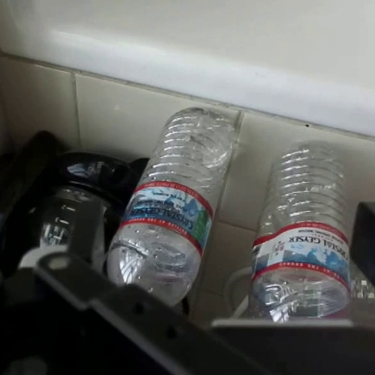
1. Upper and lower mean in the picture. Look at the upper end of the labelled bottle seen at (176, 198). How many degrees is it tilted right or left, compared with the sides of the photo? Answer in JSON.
{"direction": "right", "degrees": 21}
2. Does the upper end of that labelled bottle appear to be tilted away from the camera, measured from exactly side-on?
yes
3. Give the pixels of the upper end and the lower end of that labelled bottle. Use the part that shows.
(212, 106) and (140, 292)
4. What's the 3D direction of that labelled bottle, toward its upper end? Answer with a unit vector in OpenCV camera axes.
x=0.27, y=-0.71, z=0.65
